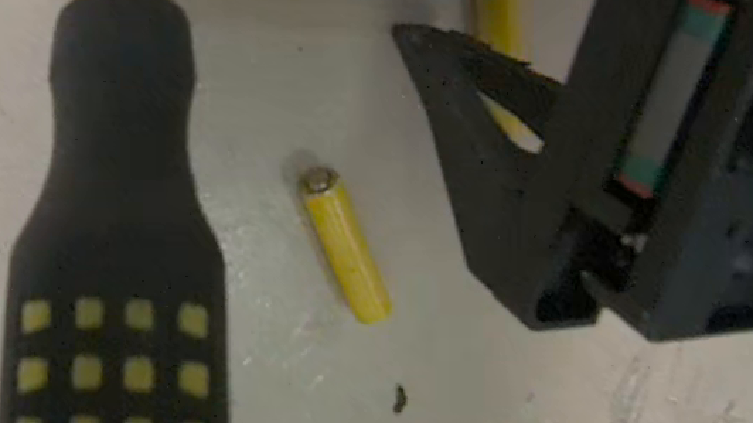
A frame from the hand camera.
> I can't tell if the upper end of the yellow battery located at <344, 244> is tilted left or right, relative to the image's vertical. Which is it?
Left.
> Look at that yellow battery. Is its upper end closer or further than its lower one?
Closer.
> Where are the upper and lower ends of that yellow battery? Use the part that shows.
<313, 169> and <377, 323>
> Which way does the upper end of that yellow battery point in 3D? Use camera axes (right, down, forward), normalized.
x=-0.29, y=-0.75, z=-0.60
